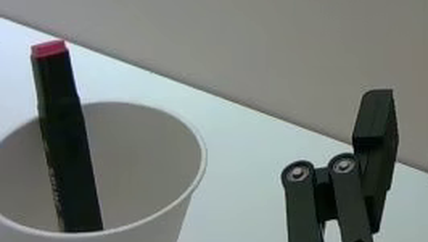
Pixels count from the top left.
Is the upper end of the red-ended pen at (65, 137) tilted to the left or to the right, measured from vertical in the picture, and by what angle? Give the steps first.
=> Ends: upper (49, 42); lower (81, 237)
Result: 9 degrees left.
